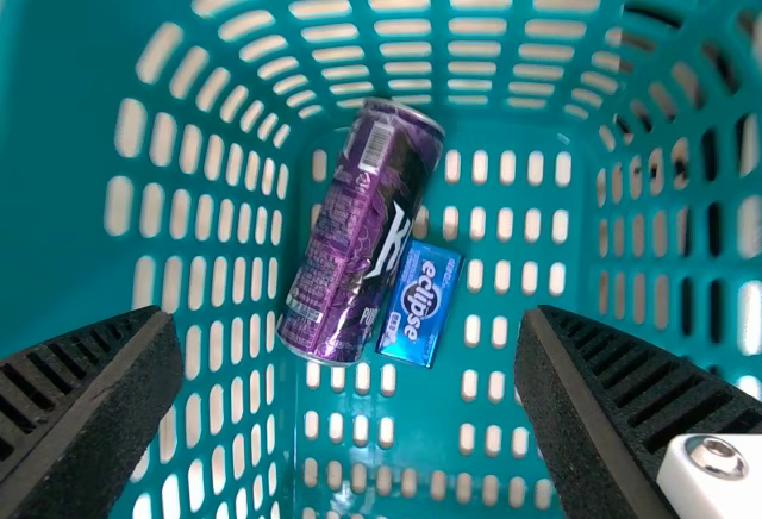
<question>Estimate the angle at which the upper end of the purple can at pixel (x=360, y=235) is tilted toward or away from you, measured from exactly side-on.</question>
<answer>Toward me by 2 degrees.</answer>
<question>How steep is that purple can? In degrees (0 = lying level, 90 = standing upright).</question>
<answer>0 degrees.</answer>
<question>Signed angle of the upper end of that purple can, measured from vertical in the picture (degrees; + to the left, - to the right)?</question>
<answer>-21</answer>
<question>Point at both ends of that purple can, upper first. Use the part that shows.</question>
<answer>(x=408, y=107) and (x=313, y=360)</answer>
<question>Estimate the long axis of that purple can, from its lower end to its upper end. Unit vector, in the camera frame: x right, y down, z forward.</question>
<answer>[0.36, -0.93, -0.06]</answer>
